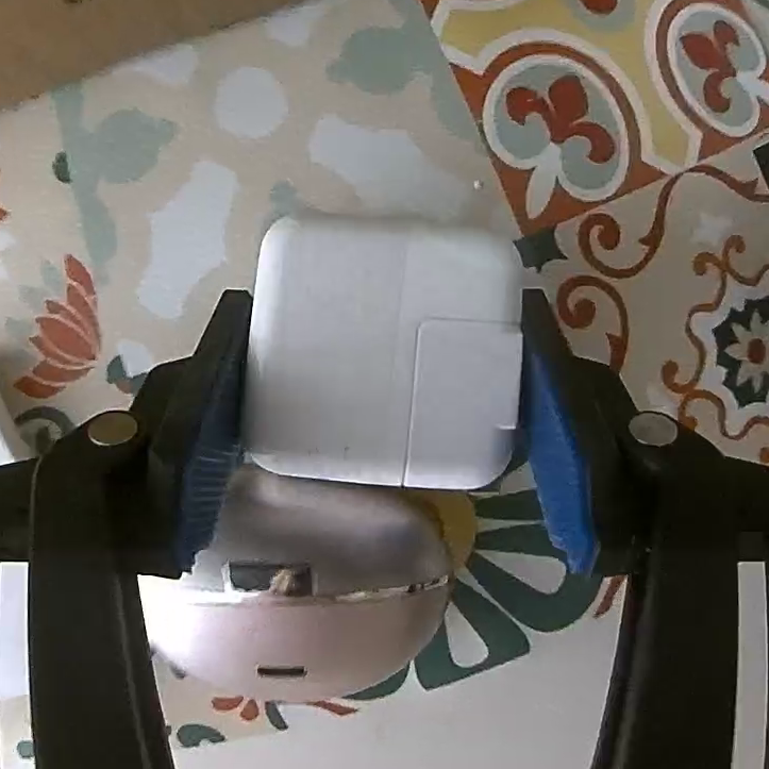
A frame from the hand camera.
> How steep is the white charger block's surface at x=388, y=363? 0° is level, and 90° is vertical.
3°
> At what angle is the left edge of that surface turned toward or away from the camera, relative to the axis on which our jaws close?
1° toward
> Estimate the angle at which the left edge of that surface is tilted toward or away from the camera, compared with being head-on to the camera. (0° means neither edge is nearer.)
3° toward
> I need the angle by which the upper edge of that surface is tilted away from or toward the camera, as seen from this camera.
1° toward
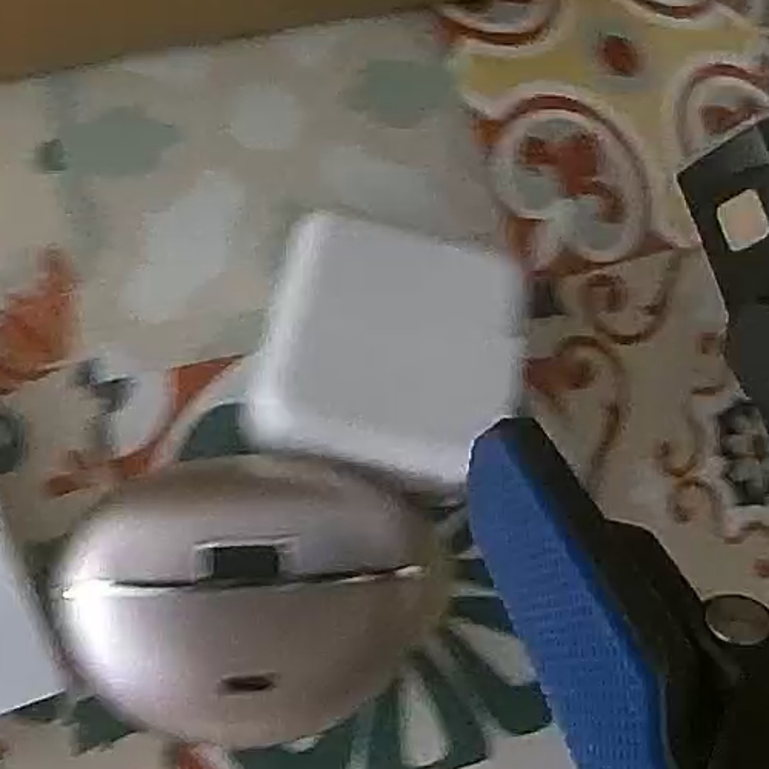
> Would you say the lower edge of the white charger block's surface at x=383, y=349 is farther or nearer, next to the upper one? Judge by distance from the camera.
Nearer
